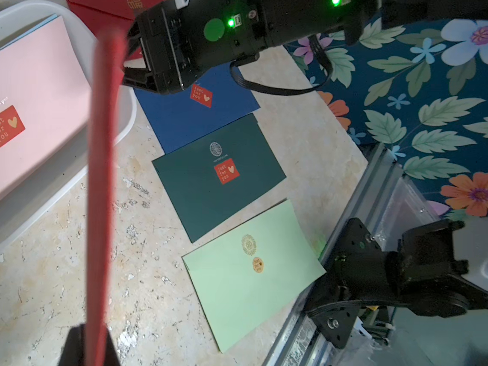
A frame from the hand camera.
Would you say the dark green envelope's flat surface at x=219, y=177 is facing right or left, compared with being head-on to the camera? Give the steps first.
Normal (right, down, forward): (0.72, -0.28, -0.64)
Result: Right
